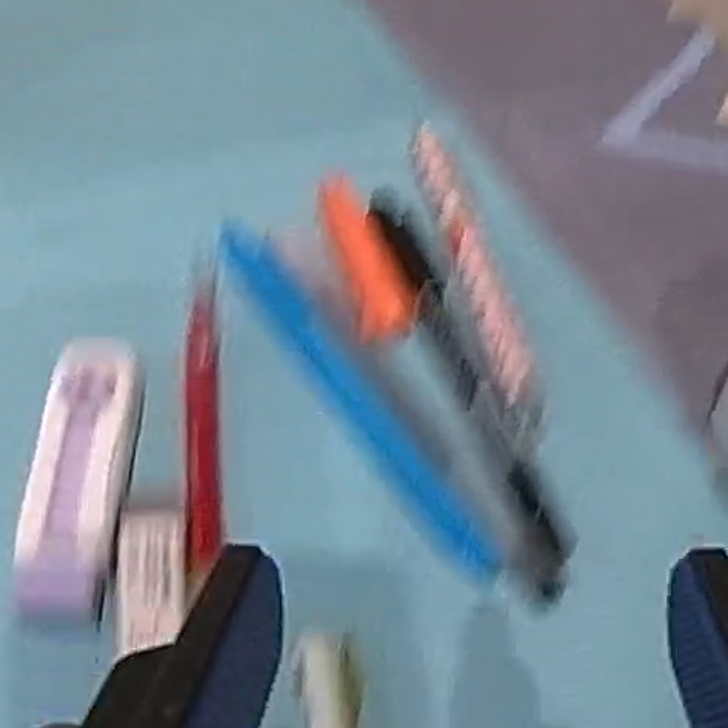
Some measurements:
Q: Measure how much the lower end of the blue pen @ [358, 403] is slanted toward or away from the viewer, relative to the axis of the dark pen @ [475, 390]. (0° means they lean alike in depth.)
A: Away by 3°.
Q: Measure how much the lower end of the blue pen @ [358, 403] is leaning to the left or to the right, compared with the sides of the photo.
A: Right by 37°.
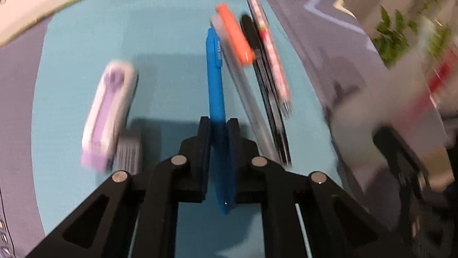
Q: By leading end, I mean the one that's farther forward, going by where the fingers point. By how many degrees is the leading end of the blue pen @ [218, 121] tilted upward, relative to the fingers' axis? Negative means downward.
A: 50
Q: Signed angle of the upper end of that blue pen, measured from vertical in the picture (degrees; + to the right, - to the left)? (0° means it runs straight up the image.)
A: -5
